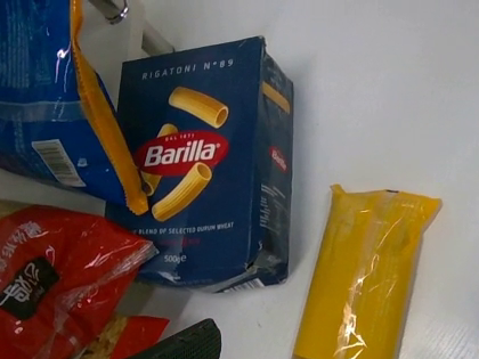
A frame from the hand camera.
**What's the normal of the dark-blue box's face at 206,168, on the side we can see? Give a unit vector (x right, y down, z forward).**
[-0.49, -0.33, -0.81]

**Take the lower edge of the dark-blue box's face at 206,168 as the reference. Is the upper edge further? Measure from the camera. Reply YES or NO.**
YES

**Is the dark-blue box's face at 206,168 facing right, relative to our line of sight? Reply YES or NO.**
NO

